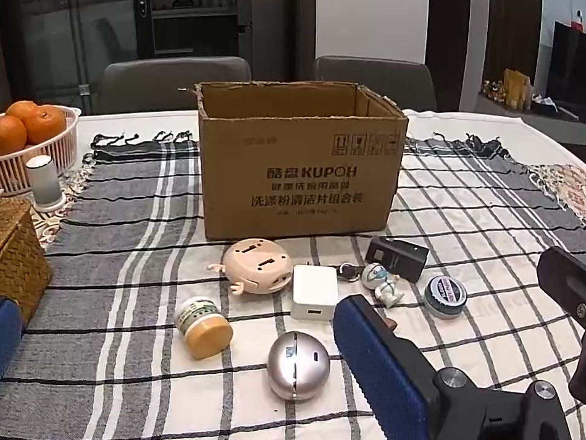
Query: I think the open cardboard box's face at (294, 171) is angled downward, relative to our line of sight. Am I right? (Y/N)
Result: Y
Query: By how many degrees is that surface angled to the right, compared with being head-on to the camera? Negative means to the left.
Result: 15
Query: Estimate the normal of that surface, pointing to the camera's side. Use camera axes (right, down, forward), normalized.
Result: x=0.21, y=0.58, z=-0.79
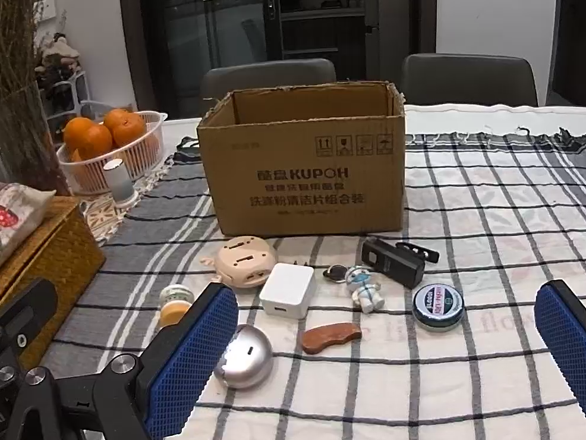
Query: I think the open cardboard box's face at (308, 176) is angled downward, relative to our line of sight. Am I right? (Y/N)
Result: Y
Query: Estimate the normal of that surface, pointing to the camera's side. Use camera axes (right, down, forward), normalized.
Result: x=-0.14, y=0.61, z=-0.78
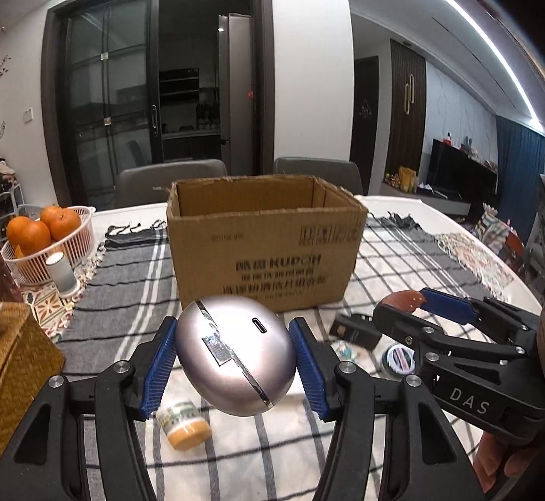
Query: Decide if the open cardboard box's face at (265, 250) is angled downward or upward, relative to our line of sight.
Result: down
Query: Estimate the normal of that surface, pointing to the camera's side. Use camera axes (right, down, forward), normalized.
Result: x=0.29, y=0.54, z=-0.79
